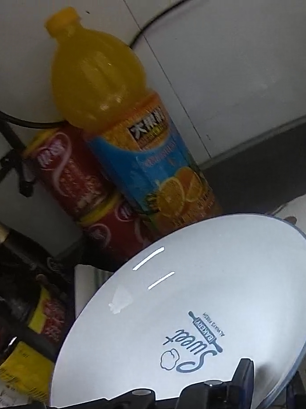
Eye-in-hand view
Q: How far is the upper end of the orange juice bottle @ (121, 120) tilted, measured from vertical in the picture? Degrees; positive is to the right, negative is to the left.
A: -33
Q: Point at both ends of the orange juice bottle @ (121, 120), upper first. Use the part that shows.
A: (55, 13) and (194, 230)
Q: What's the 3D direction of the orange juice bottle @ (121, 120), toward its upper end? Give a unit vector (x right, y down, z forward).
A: [-0.56, -0.77, -0.31]
